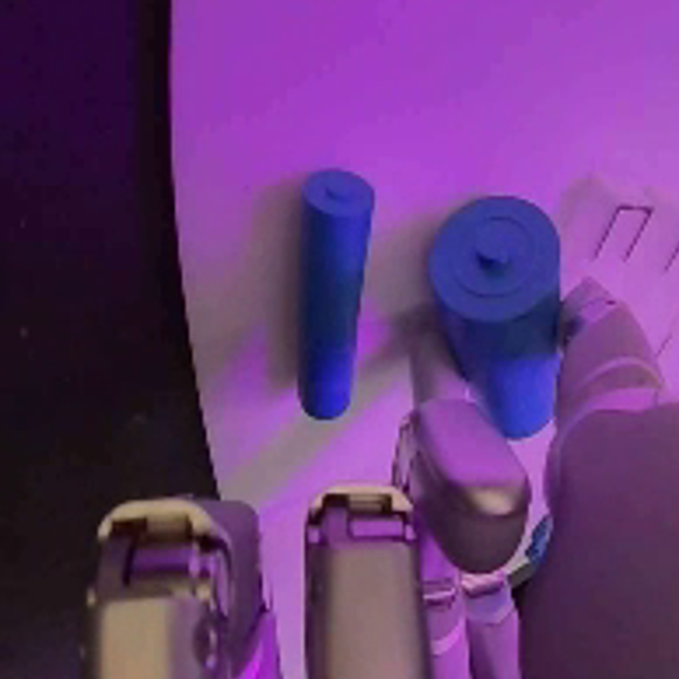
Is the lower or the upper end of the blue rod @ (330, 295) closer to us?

Upper.

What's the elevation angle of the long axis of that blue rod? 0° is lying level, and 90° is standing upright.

1 deg.

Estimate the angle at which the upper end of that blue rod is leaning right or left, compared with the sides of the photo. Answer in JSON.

{"direction": "right", "degrees": 3}

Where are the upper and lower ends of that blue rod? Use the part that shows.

(340, 170) and (325, 418)

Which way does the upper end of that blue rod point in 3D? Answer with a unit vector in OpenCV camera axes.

(0.05, -0.74, -0.68)

